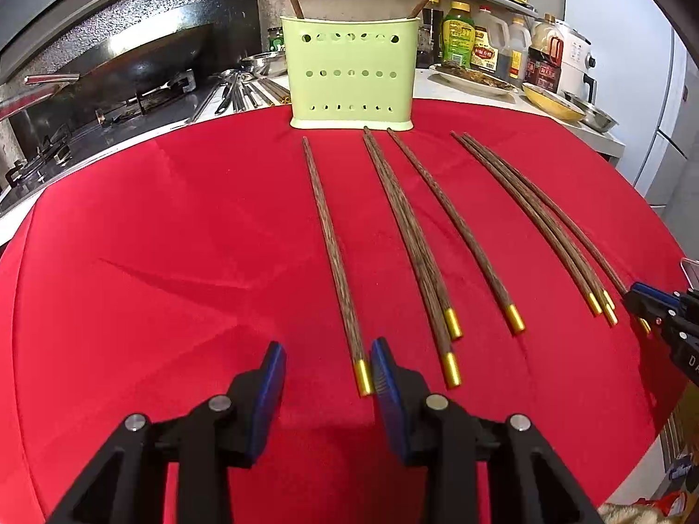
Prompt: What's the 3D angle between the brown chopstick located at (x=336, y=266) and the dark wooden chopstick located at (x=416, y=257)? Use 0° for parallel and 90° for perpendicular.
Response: 5°.

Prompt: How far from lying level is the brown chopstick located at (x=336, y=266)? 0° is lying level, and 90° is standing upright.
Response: 1°.

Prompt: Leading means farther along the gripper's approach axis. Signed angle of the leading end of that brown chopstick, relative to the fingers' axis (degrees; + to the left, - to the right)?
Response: 11

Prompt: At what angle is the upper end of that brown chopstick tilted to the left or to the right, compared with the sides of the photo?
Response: Left by 14°.

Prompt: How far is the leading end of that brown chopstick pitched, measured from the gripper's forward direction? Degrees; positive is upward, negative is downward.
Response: 37

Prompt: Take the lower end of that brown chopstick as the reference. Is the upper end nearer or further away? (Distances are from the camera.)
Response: Further away.

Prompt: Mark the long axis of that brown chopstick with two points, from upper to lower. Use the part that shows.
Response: (x=304, y=137) and (x=367, y=395)

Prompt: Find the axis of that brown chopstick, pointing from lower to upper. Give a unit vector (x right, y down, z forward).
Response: (-0.21, -0.75, 0.63)

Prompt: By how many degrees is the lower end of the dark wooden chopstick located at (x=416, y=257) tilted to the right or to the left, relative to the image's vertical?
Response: Right by 20°.

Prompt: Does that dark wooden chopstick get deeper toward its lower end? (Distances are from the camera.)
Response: No.

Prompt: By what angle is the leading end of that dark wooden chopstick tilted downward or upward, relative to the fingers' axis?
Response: Up by 37°.

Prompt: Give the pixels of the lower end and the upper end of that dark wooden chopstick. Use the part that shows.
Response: (x=454, y=387) and (x=364, y=132)

